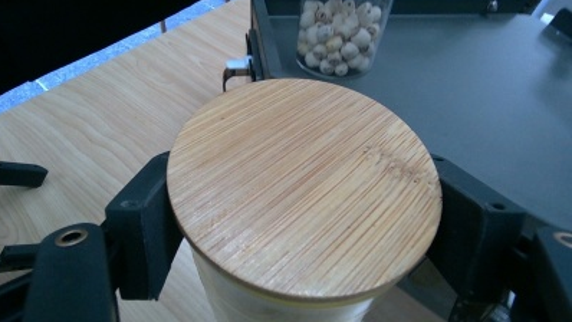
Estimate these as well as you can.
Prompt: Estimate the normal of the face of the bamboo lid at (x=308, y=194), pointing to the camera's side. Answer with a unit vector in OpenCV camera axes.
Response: (0.09, -0.62, -0.78)

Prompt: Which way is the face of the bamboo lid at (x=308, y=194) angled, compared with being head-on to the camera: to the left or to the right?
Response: to the right

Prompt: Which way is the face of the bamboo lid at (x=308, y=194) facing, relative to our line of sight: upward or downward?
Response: upward

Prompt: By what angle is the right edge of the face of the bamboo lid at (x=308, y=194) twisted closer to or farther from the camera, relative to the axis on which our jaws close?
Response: farther from the camera by 2 degrees

